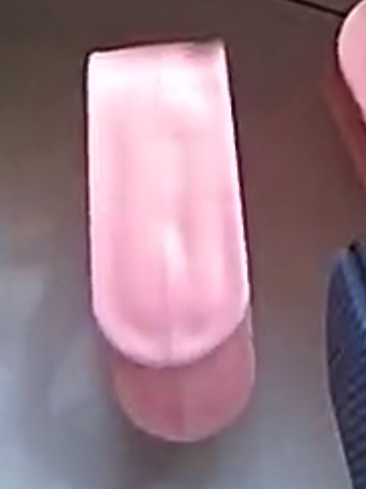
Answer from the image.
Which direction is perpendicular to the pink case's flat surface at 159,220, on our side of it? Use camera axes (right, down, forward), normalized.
x=-0.10, y=-0.47, z=-0.88
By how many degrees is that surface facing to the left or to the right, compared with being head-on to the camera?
left by 8°
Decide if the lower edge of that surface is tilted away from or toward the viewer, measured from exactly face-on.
toward
